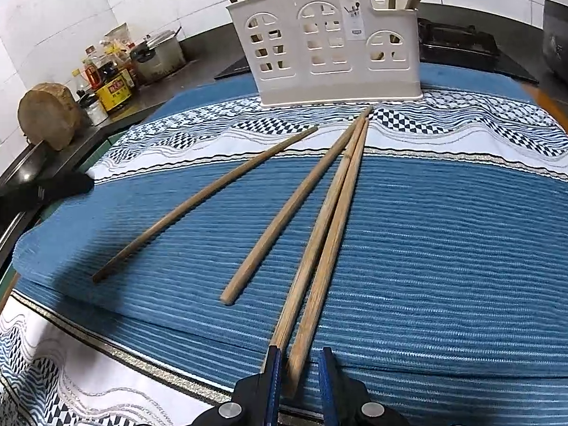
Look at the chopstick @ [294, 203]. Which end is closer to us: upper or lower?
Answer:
the lower end
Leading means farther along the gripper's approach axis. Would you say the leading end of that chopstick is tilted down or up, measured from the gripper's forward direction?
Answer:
up
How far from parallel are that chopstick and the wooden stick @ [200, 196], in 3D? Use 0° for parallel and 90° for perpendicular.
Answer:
25°
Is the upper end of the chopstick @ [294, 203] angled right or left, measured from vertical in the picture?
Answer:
right
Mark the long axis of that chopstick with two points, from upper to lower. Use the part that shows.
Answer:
[369, 107] and [223, 303]
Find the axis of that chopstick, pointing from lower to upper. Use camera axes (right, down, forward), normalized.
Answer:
x=0.50, y=-0.68, z=0.54
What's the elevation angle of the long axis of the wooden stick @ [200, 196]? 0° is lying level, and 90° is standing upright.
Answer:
1°
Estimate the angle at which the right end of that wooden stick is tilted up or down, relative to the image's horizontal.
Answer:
34° up
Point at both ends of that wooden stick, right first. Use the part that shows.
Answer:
[318, 127] and [93, 281]
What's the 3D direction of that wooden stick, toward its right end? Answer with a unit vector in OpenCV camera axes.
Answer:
x=0.80, y=-0.54, z=0.27
